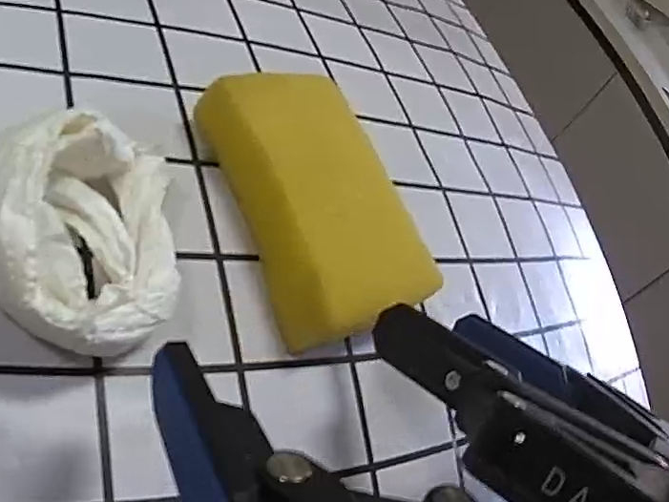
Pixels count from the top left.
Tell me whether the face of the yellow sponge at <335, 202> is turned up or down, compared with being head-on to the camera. Up.
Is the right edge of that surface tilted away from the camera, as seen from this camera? Yes.
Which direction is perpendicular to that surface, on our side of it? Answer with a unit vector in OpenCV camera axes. [0.57, -0.45, -0.69]
